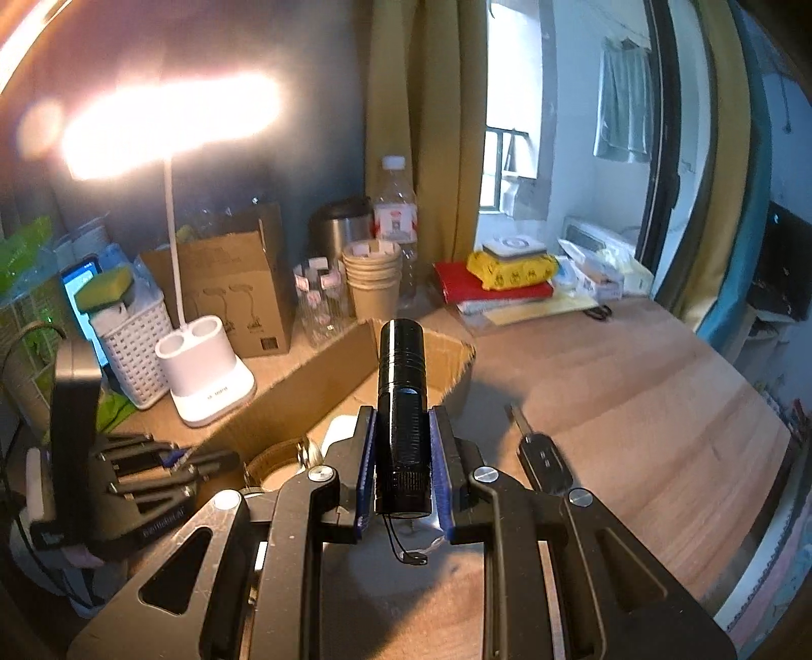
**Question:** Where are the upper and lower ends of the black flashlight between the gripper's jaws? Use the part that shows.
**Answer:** [402, 318] and [401, 518]

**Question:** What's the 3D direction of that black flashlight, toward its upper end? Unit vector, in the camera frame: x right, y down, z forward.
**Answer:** x=0.00, y=-0.79, z=0.61

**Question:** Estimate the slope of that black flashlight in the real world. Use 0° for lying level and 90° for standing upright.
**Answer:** 19 deg

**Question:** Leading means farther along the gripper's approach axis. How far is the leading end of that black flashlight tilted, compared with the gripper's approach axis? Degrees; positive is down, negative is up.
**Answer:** -38

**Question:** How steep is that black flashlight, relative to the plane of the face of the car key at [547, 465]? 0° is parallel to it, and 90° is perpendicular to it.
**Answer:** 19 deg

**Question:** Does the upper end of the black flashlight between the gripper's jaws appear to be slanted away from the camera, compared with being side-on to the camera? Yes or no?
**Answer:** Yes

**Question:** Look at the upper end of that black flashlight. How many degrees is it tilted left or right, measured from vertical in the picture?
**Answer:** 0 deg

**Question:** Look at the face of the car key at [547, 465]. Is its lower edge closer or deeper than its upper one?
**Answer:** Closer

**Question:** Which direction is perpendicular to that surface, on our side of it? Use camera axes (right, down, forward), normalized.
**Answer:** x=-0.04, y=-0.84, z=-0.55

